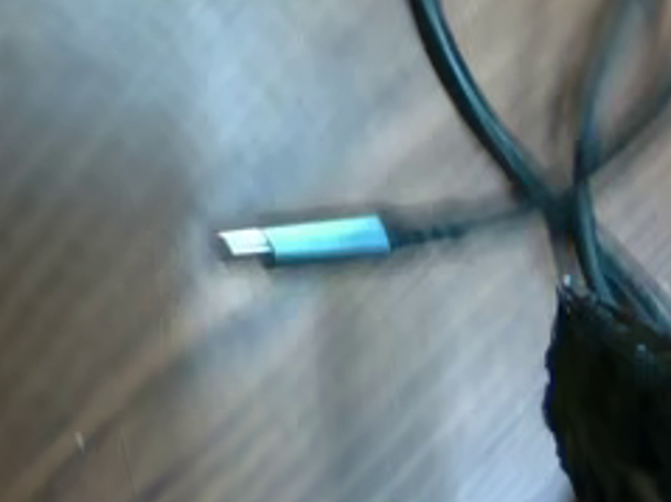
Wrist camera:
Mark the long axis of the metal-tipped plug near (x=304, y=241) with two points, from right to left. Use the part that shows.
(x=391, y=235) and (x=218, y=248)
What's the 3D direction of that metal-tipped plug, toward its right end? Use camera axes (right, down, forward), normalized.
(0.97, -0.10, 0.22)
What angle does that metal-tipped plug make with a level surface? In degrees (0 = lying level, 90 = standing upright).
0°
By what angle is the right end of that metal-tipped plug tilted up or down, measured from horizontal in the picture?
up by 4°
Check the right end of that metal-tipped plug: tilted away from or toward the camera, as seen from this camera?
away from the camera
